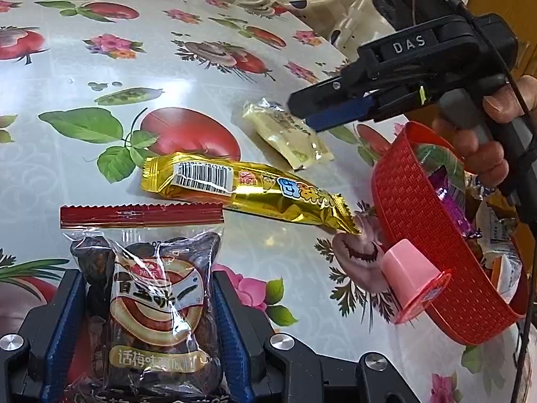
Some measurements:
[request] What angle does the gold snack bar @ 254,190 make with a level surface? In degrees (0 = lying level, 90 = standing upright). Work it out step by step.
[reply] Ends: right 362,218; left 143,165
Axis, left to right (right, down, forward): (0.83, 0.19, 0.53)
Up: (0.48, -0.63, -0.61)
Result: 3°
